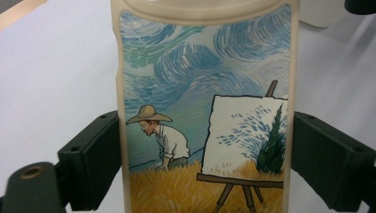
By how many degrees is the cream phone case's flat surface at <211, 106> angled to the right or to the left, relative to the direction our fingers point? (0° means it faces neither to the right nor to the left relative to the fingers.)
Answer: 1° left
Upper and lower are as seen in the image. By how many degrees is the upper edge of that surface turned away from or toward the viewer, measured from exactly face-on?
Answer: 7° toward
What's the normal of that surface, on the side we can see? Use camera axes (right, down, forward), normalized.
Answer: [-0.02, 0.13, -0.99]
